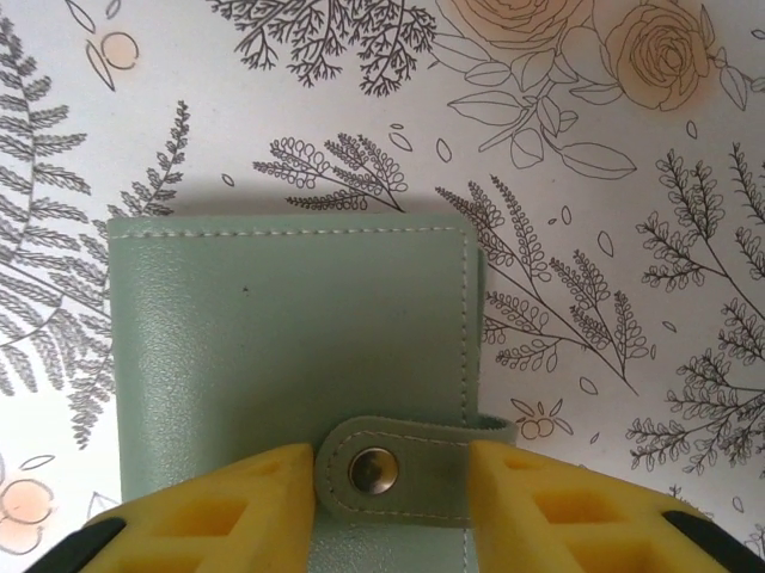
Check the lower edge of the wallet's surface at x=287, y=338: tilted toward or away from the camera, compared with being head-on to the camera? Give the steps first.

Normal (right, down, forward): [0.10, 0.09, -0.99]
Result: Away from the camera

